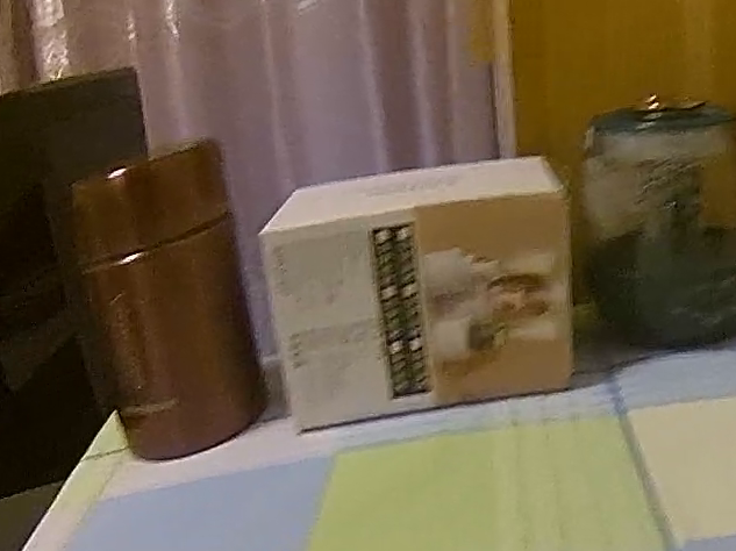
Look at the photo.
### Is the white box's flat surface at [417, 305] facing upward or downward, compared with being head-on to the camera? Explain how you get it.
Normal (right, down, forward): [-0.10, 0.23, -0.97]
Result: down

